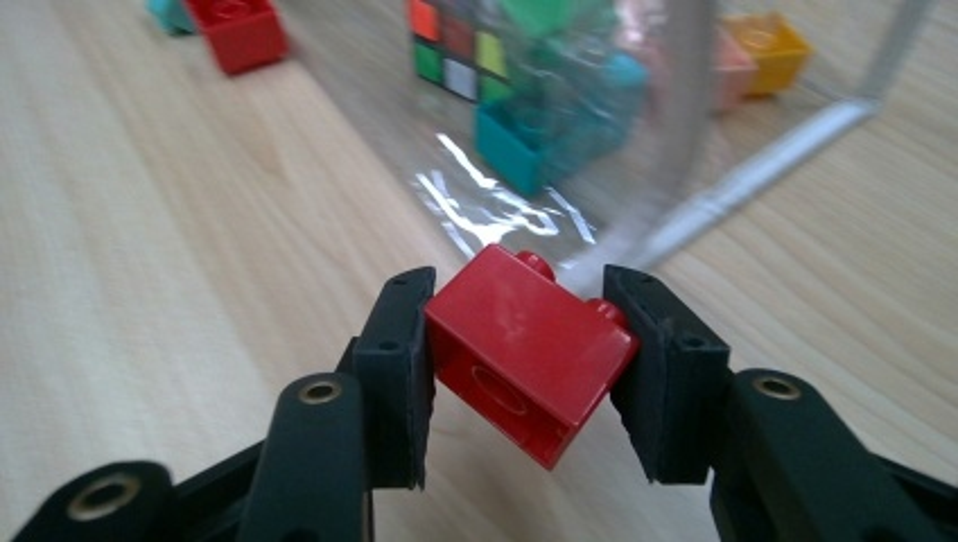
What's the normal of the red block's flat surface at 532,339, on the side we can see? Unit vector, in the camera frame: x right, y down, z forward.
(0.05, -0.56, -0.83)
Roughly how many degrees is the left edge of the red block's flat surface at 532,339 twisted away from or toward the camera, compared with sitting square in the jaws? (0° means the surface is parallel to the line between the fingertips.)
2° toward.
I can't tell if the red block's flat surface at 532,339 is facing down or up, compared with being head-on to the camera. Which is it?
Up.
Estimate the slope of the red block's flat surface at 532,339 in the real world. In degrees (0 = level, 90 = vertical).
1°.
